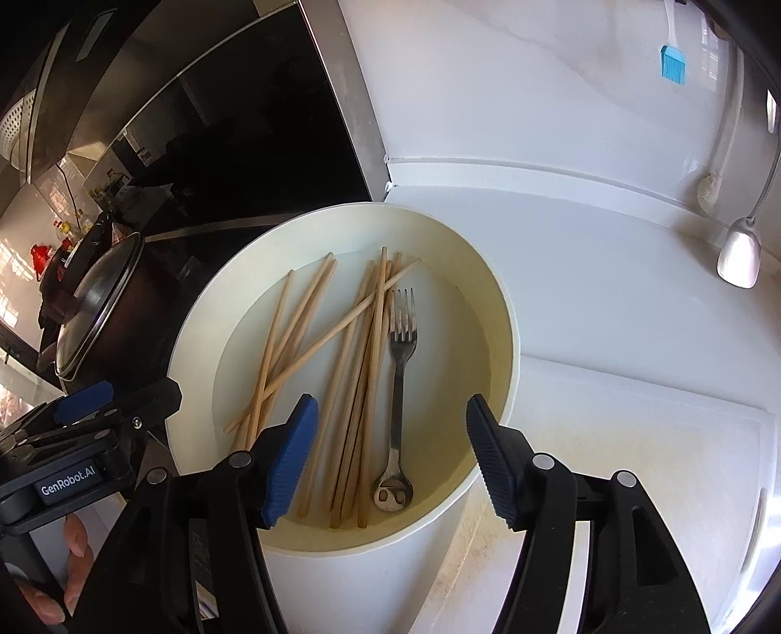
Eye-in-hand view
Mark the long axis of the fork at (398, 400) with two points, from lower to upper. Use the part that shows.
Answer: (390, 511) and (405, 289)
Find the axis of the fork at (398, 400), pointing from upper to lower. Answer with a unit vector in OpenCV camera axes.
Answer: x=-0.08, y=0.85, z=-0.52
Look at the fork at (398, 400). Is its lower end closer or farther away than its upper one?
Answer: Closer
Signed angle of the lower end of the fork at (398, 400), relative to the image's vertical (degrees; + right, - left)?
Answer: -4
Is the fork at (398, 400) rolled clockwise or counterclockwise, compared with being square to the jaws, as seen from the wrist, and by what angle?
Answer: 6 deg clockwise
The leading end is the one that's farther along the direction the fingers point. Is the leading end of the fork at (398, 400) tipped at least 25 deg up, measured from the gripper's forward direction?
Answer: Yes
